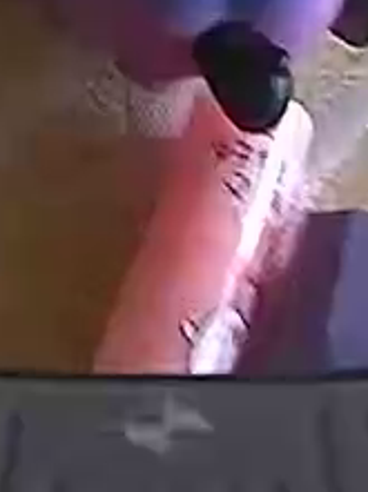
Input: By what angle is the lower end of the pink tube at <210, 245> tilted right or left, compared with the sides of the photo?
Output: left by 25°
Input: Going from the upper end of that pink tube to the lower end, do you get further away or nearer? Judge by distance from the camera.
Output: nearer
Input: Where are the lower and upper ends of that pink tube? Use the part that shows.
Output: <141, 392> and <277, 96>
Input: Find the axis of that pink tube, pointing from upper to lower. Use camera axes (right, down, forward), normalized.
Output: x=-0.37, y=0.82, z=-0.44
